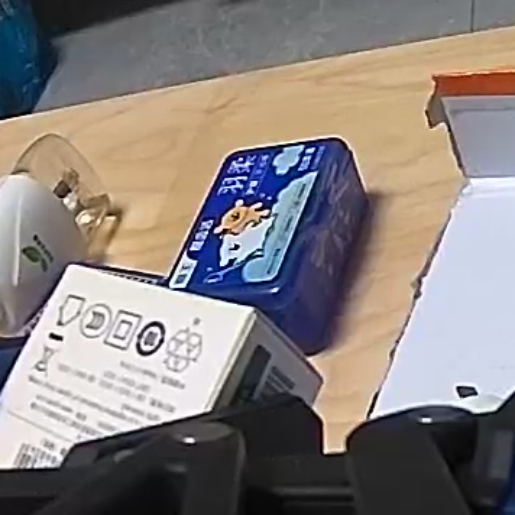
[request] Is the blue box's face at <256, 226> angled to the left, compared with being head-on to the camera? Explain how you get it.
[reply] Normal (right, down, forward): [-0.40, -0.72, -0.57]
Result: yes
